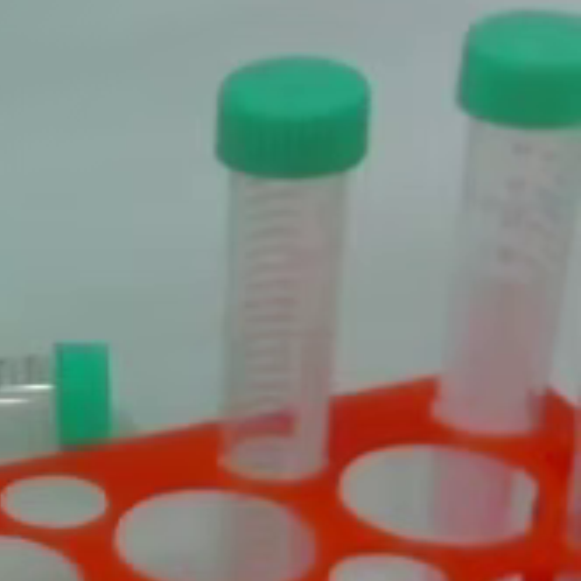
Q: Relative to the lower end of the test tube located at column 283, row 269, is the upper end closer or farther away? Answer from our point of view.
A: closer
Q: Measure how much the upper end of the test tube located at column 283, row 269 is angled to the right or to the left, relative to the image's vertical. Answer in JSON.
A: {"direction": "right", "degrees": 2}
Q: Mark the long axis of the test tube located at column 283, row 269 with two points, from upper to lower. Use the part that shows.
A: column 291, row 57 and column 276, row 479
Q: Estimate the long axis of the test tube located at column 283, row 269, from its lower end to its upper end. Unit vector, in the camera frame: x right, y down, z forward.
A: x=0.02, y=-0.81, z=-0.59
